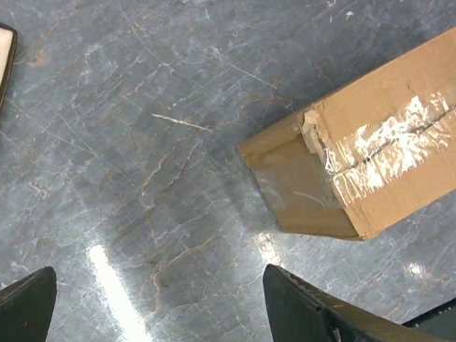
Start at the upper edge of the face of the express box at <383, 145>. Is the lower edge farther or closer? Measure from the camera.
Closer
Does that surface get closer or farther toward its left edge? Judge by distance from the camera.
Closer
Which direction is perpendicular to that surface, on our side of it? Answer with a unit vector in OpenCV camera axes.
(0.25, -0.13, -0.96)
